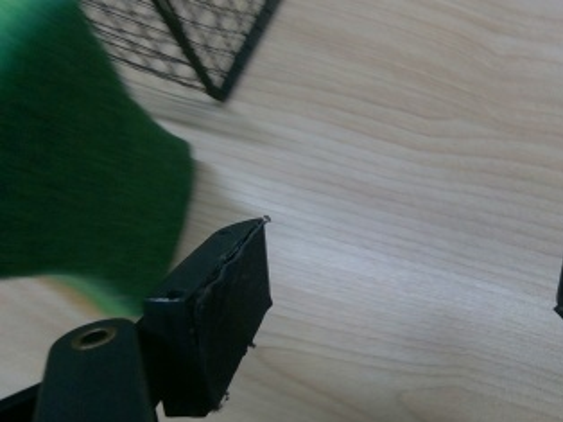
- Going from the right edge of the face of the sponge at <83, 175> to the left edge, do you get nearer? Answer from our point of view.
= yes
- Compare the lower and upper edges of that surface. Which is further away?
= lower
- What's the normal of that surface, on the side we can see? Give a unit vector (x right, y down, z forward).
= [0.96, 0.18, -0.22]
